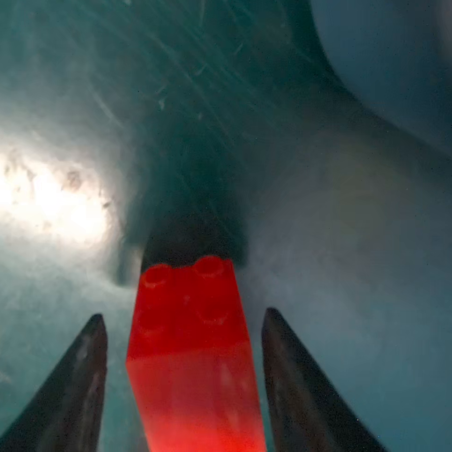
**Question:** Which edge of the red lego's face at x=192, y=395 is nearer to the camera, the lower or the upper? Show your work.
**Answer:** Normal (right, down, forward): x=0.14, y=0.41, z=-0.90
Result: the upper edge

